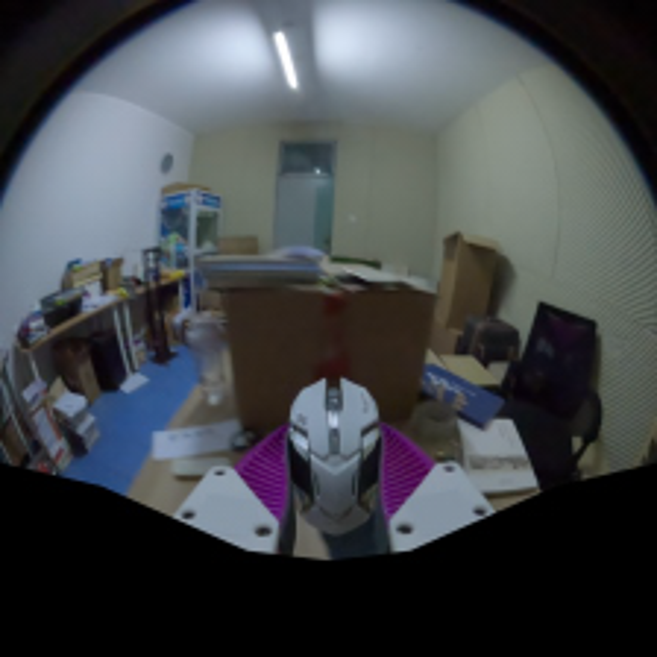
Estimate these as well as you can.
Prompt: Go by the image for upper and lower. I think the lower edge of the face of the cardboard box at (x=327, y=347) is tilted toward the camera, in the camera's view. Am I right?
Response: No.

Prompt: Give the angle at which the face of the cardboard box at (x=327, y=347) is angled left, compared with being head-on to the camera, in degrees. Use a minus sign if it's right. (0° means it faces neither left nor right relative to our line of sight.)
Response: -10

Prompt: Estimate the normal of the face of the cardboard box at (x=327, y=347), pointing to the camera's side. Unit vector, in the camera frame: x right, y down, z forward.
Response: [0.16, 0.35, -0.92]

